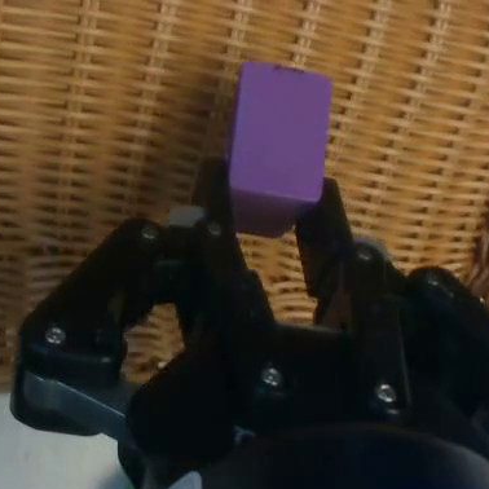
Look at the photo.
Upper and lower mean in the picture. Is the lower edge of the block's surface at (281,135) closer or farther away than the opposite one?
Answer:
Closer.
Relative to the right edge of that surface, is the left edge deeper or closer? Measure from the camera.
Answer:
Closer.
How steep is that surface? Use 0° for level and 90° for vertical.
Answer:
51°.
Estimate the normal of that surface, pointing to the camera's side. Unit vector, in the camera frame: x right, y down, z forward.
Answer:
(0.13, -0.36, -0.92)
